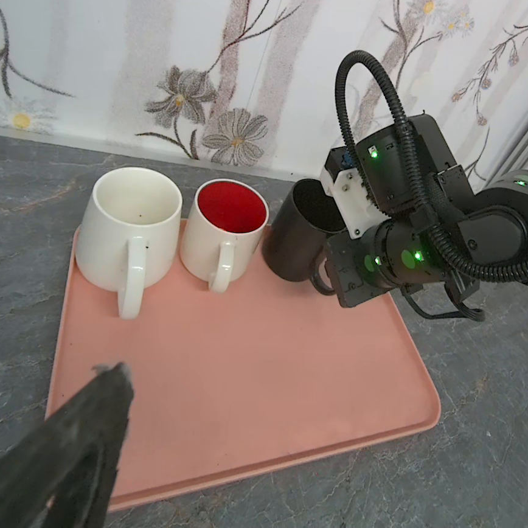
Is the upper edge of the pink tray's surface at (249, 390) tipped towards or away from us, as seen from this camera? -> Away
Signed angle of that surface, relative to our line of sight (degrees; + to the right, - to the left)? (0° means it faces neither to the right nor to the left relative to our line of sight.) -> 19
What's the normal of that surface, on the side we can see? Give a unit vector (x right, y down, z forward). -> (0.32, -0.63, -0.71)
